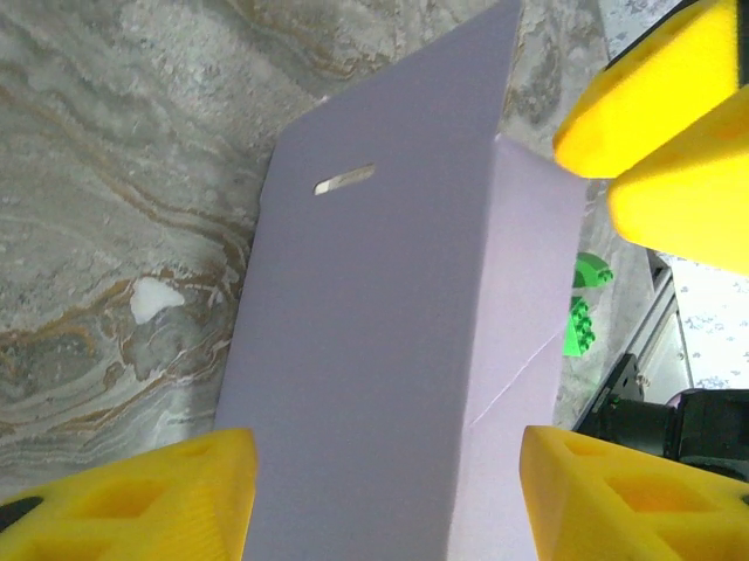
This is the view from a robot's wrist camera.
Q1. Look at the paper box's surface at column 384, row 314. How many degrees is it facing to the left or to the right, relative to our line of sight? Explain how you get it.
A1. Normal (right, down, forward): [-0.72, -0.24, -0.65]
Result: To the left by 46°

